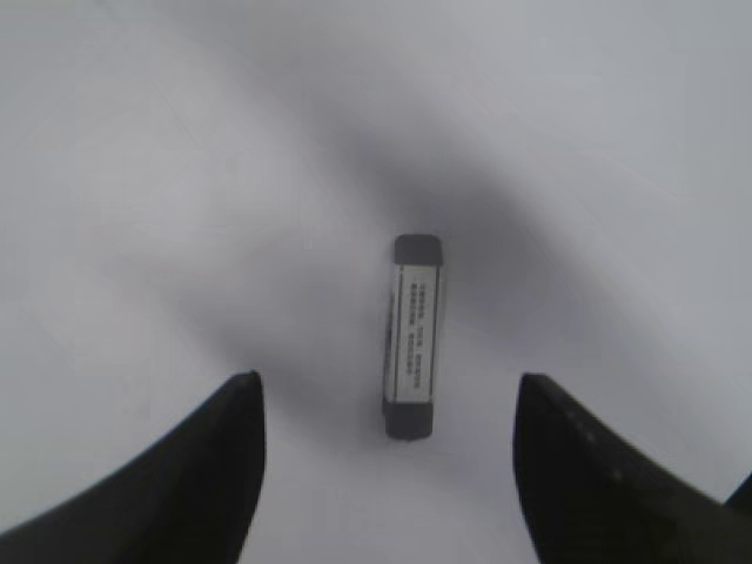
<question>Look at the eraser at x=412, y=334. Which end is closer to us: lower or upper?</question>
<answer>Upper.</answer>
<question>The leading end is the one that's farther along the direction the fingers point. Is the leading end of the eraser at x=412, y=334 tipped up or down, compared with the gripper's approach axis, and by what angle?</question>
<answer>Up by 75°.</answer>
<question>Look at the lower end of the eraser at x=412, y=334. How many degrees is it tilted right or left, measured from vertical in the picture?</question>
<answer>Left by 4°.</answer>
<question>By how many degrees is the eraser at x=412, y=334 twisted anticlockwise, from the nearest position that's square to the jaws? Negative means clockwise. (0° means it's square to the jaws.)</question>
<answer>-3</answer>
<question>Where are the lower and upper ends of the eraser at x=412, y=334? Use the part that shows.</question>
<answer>x=404, y=440 and x=420, y=234</answer>
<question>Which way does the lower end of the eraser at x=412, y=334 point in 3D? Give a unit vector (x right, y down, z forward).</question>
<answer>(-0.07, 0.99, 0.15)</answer>
